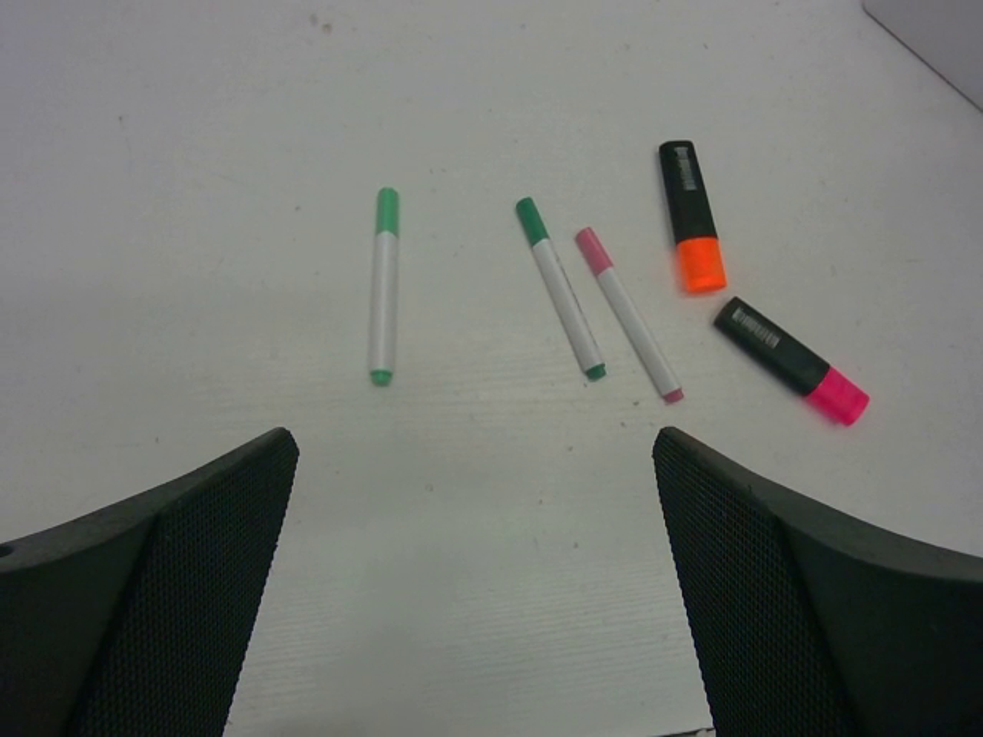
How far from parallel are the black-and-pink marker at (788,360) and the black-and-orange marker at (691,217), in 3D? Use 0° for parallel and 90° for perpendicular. 43°
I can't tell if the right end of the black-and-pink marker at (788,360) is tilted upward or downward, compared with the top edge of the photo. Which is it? Down
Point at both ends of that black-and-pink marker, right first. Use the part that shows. (860,415) and (722,309)
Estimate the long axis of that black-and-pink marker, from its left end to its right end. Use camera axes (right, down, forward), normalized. (0.77, 0.62, -0.11)
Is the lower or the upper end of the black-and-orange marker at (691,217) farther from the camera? Upper
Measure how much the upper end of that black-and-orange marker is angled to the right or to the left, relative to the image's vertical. 14° left
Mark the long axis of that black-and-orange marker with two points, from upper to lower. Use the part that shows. (672,140) and (709,292)
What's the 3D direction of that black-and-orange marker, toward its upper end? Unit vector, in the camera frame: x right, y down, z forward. (-0.14, -0.96, 0.23)
